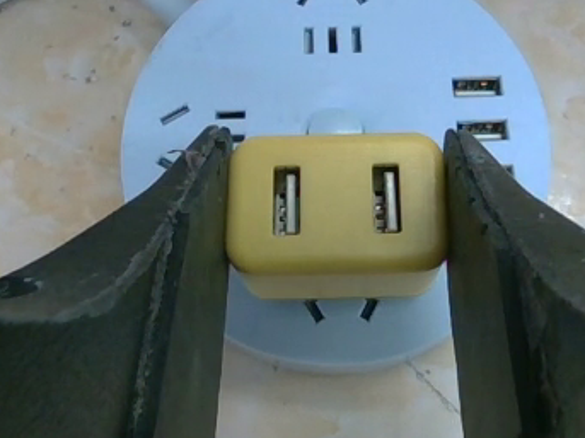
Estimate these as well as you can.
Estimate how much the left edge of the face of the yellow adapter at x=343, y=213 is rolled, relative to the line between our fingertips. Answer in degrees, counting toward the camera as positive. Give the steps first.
Normal (right, down, forward): x=-0.06, y=-0.20, z=-0.98
Line between the fingertips: x=1.00, y=0.01, z=-0.06
Result: 0
